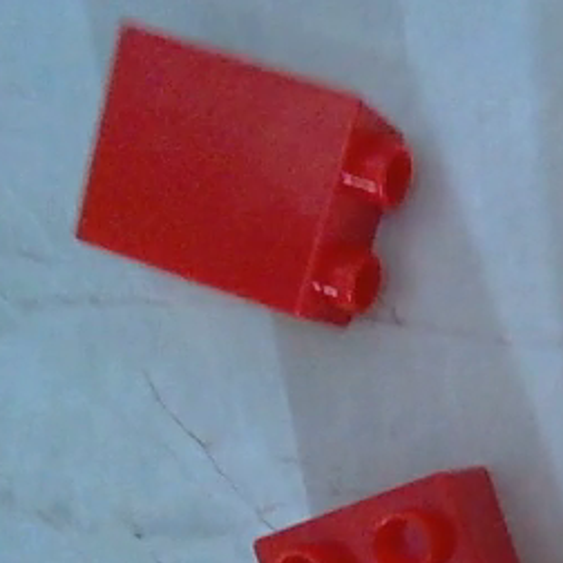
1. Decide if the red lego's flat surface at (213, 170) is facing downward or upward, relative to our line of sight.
Up.
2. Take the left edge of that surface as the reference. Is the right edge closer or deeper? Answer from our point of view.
Closer.
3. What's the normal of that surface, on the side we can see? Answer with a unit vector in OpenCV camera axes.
x=-0.49, y=-0.13, z=-0.86
